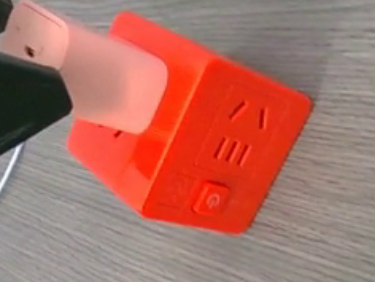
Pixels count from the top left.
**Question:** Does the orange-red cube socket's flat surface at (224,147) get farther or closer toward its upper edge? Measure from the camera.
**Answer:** closer

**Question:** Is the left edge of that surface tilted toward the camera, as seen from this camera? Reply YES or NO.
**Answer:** YES

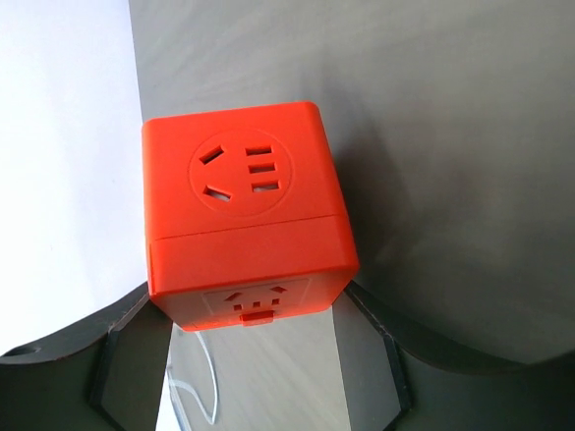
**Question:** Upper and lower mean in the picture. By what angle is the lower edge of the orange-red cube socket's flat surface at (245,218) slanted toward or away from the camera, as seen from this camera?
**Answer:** toward the camera by 26 degrees

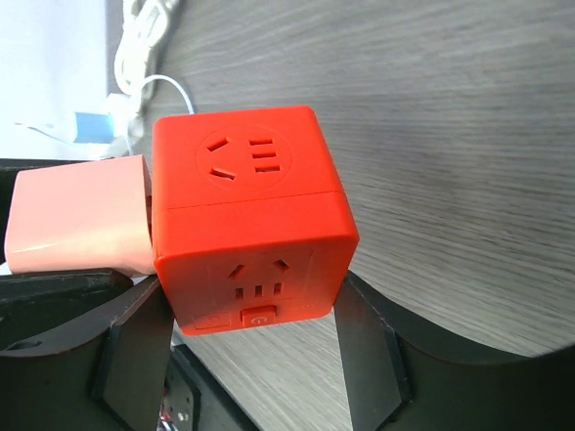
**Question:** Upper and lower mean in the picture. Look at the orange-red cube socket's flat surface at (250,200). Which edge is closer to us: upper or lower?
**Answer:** the lower edge

